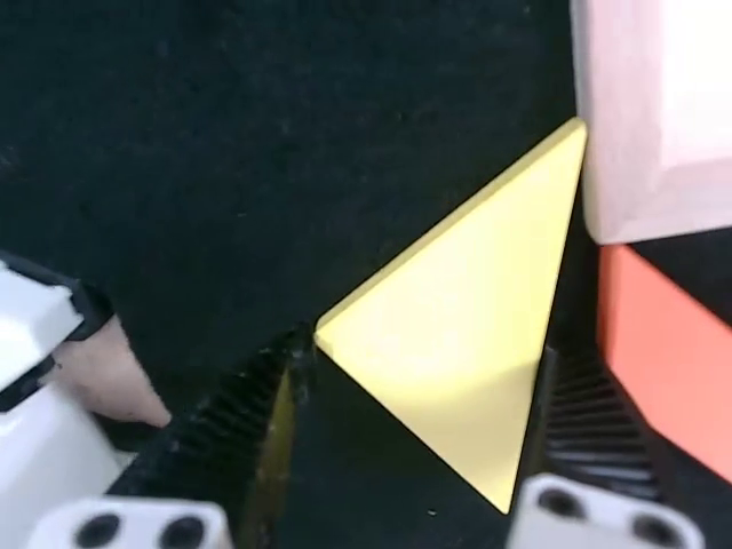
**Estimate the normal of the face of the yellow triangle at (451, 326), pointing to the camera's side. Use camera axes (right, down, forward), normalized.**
(-0.07, 0.51, -0.86)

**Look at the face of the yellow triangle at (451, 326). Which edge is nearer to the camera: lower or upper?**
upper

